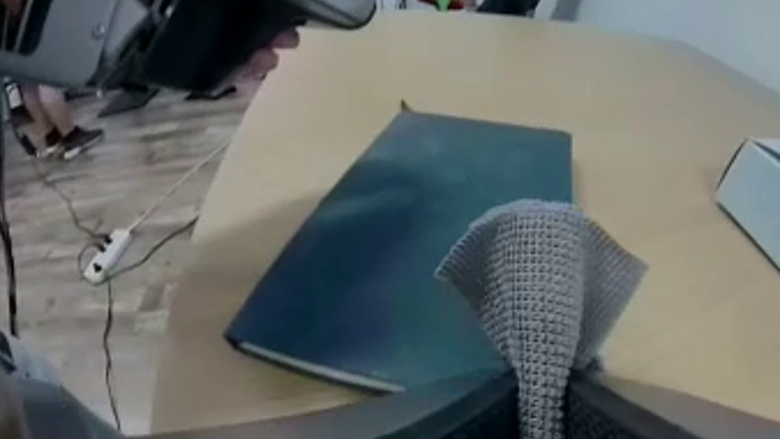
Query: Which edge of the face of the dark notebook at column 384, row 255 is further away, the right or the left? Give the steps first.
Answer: Normal (right, down, forward): (-0.12, -0.73, -0.67)
Result: Left.
